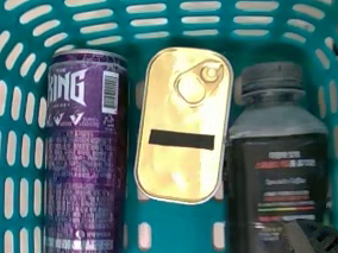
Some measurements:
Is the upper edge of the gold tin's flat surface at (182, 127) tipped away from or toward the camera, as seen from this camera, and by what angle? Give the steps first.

Normal (right, down, forward): (-0.01, -0.13, -0.99)
Result: 7° away

